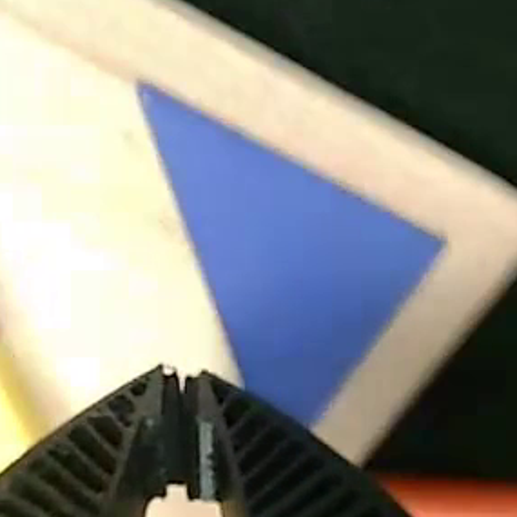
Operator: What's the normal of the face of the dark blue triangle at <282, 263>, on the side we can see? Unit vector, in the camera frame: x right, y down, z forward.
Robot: [-0.03, 0.41, -0.91]
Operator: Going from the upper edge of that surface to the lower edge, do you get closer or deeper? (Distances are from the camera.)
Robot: deeper
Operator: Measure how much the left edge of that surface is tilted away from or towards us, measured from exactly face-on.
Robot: 0 deg
